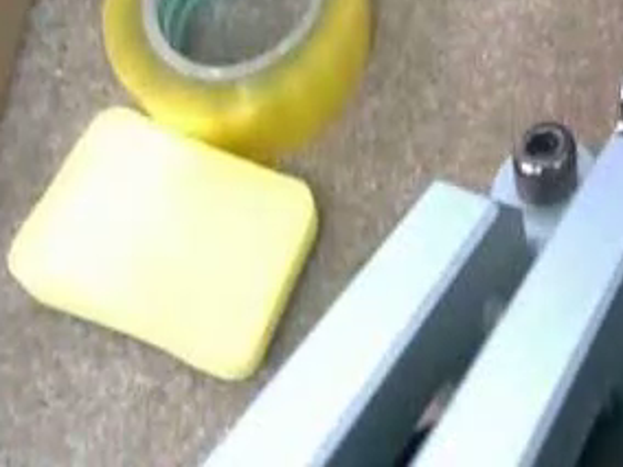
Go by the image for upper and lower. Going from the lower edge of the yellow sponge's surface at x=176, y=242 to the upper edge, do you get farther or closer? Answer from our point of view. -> Farther
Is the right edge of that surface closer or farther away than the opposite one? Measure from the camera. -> Closer
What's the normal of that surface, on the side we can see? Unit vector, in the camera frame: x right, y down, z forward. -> (-0.19, -0.25, -0.95)
